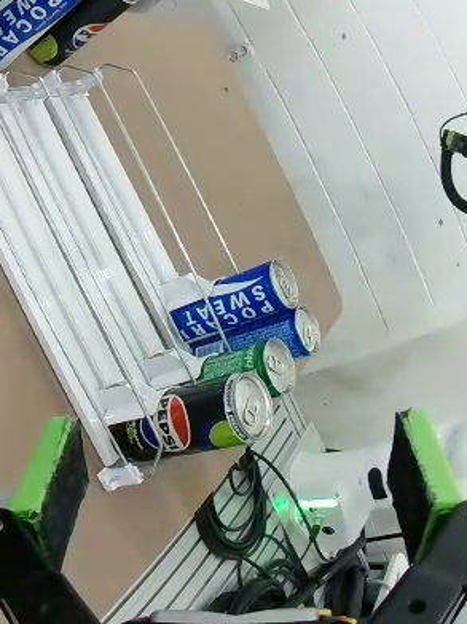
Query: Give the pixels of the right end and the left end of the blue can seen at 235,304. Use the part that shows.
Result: 294,279 and 176,328
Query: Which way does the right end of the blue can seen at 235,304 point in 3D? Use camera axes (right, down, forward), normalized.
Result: x=0.81, y=-0.32, z=-0.49
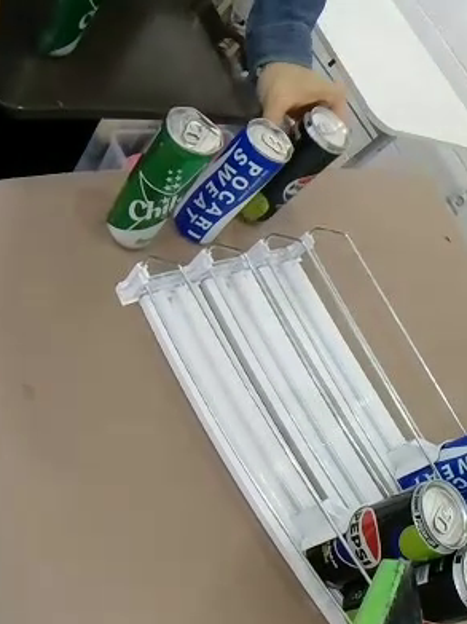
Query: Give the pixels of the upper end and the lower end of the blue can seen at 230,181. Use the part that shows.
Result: 279,128 and 183,236
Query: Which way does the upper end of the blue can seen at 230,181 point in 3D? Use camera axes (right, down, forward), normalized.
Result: x=0.53, y=-0.52, z=-0.67
